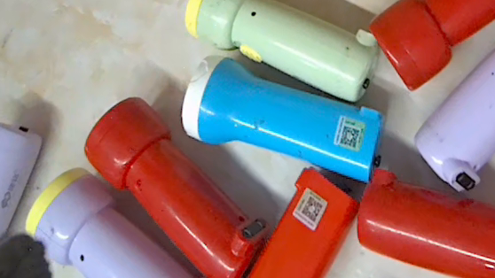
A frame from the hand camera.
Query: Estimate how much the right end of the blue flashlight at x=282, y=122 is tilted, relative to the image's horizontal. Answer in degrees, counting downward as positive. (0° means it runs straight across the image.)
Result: 17
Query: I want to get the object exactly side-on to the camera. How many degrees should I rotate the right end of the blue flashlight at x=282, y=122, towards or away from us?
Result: turn it 13° away from us
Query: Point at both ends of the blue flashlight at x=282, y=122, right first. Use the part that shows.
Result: x=378, y=151 and x=186, y=93
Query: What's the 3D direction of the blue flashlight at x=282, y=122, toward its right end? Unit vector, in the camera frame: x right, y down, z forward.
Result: x=0.92, y=0.28, z=-0.26
